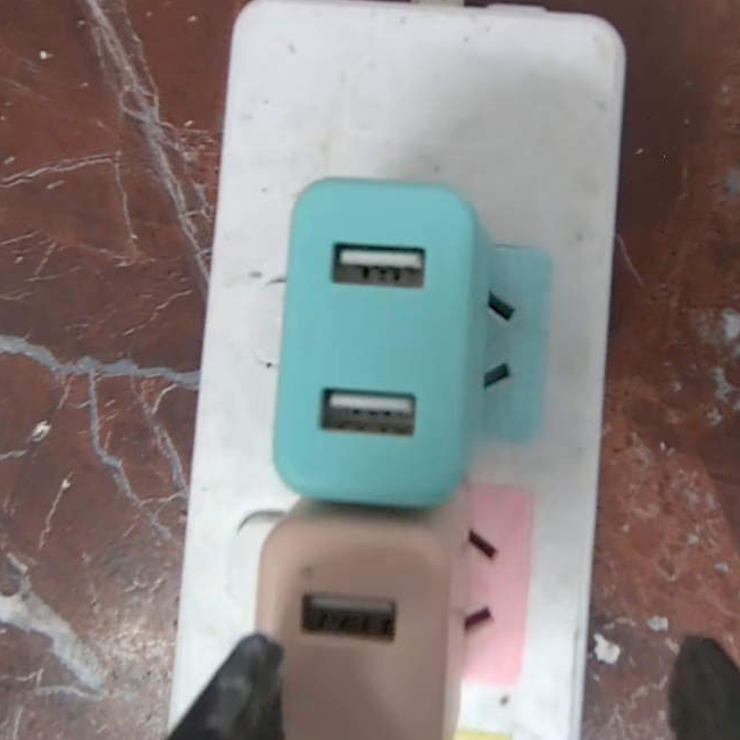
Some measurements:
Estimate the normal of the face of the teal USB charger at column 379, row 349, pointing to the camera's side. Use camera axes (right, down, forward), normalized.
[-0.17, 0.06, -0.98]
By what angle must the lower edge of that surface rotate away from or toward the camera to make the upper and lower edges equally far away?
turn it toward the camera by 2 degrees
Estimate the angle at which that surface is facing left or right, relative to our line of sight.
left by 9 degrees
